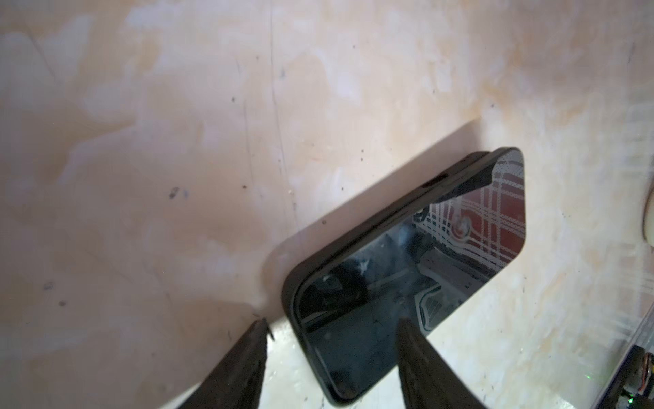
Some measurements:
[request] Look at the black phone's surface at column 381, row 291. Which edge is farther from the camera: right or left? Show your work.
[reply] Normal (right, down, forward): x=0.38, y=0.14, z=-0.92
Result: right
